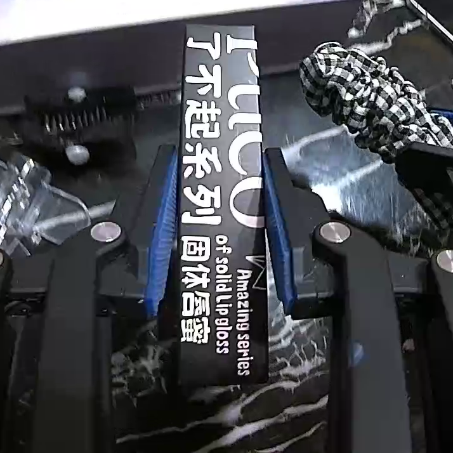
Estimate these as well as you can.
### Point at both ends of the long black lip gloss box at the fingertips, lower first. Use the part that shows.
(227, 393) and (218, 23)

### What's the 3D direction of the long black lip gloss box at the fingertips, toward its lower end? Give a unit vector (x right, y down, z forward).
x=0.03, y=1.00, z=-0.07

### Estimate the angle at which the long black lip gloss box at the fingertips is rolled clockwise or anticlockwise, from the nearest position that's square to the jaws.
anticlockwise by 1 deg

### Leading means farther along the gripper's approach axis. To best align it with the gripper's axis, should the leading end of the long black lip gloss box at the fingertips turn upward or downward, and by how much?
turn it downward by 46 deg

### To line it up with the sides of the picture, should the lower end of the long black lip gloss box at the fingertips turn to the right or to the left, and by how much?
turn it to the left by 1 deg

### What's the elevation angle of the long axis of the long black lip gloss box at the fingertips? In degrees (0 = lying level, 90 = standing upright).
9 deg

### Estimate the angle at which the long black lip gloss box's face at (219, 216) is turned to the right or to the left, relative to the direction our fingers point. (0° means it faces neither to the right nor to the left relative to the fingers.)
to the right by 7 deg

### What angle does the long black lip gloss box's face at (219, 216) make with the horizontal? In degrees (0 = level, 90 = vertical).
9 deg

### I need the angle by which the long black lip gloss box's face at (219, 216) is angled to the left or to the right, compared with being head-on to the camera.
to the right by 6 deg

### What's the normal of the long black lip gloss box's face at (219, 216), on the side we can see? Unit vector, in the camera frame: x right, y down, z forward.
x=0.12, y=-0.07, z=-0.99

